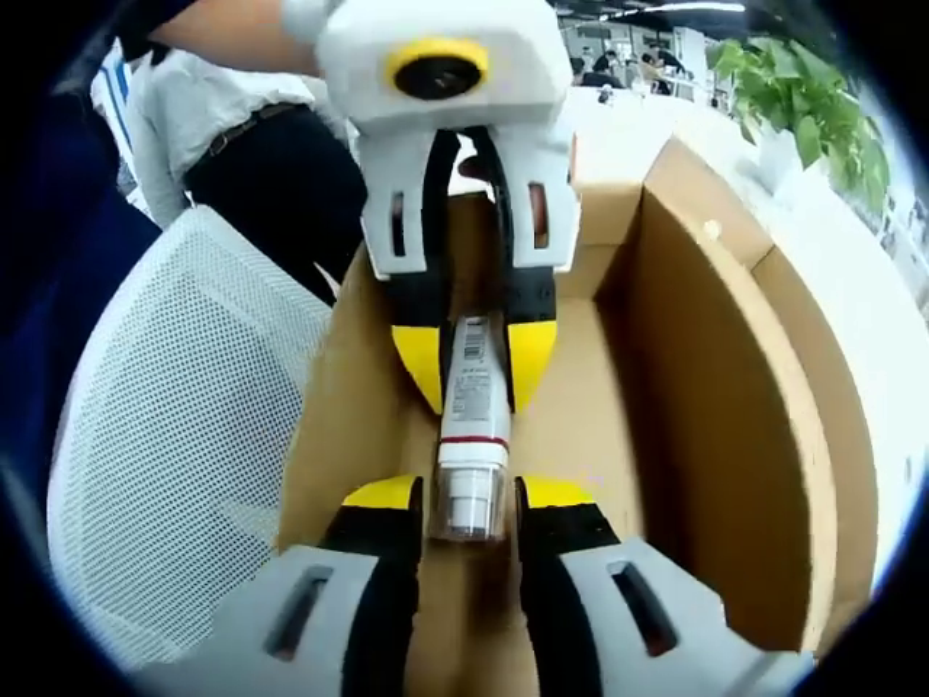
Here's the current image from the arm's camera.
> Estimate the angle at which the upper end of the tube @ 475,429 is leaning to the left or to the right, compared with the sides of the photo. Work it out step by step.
Ends: upper 483,317; lower 465,541
Result: To the right by 5°.
